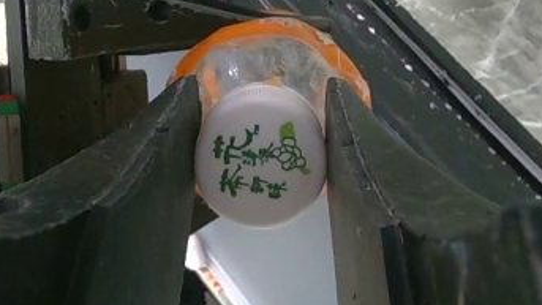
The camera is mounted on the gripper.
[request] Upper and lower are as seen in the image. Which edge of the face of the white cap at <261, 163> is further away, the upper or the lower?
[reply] Lower.
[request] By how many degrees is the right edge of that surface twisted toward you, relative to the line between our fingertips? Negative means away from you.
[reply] -1
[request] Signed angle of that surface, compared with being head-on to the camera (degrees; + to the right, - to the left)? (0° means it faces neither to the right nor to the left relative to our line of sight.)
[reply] -2
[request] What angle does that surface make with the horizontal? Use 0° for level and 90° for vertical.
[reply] 51°.
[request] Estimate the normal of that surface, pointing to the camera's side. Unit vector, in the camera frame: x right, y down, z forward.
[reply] (-0.02, 0.21, -0.98)
